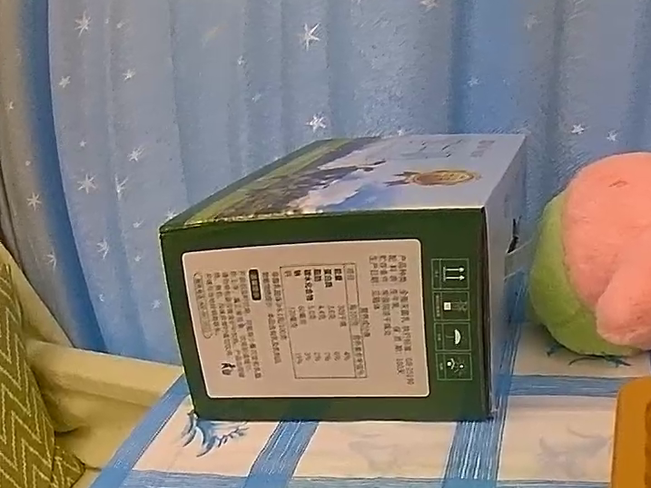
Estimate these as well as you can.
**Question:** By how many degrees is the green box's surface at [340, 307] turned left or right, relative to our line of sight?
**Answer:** 19° left

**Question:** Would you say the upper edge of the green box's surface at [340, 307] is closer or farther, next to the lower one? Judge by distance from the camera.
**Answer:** closer

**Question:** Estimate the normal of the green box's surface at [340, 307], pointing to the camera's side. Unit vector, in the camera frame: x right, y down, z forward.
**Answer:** x=-0.34, y=0.27, z=-0.90

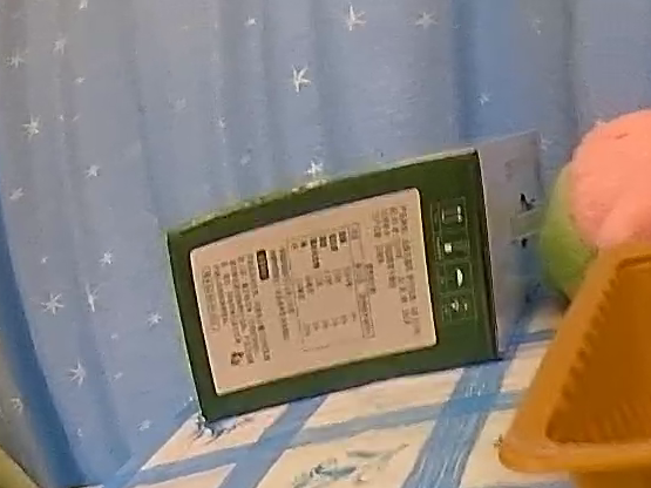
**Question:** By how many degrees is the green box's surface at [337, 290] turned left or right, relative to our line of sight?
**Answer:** 19° left

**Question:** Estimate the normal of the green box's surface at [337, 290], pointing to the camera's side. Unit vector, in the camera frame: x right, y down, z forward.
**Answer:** x=-0.34, y=0.14, z=-0.93

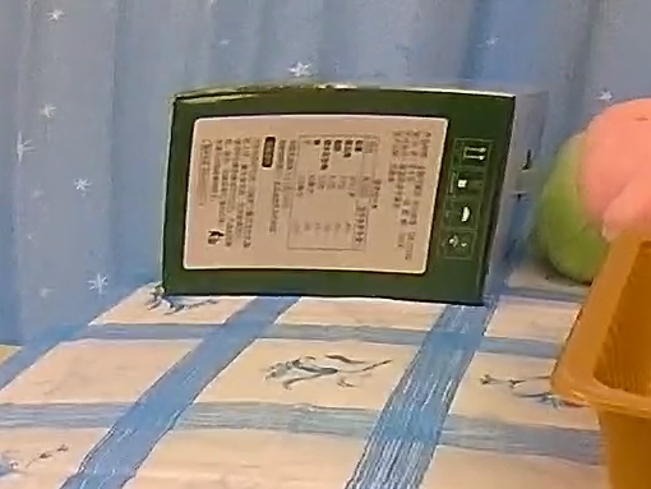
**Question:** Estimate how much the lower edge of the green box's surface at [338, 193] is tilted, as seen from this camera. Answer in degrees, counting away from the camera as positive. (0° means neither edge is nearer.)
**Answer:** 6

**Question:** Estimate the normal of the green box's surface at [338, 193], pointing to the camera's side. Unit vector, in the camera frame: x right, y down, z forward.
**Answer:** x=-0.27, y=0.16, z=-0.95

